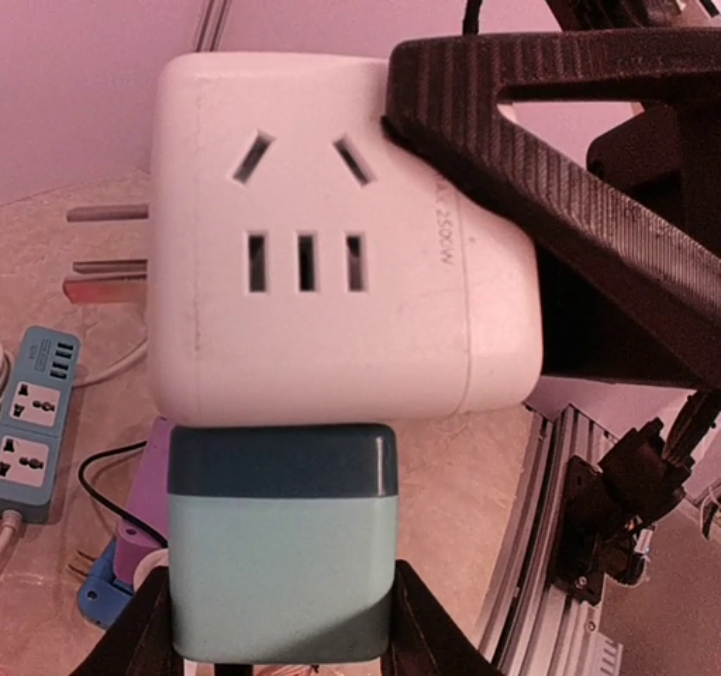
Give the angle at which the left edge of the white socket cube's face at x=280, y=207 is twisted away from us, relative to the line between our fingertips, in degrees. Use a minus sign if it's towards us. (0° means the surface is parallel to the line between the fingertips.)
-3

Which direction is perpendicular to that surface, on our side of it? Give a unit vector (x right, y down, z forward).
x=0.22, y=-0.02, z=-0.98

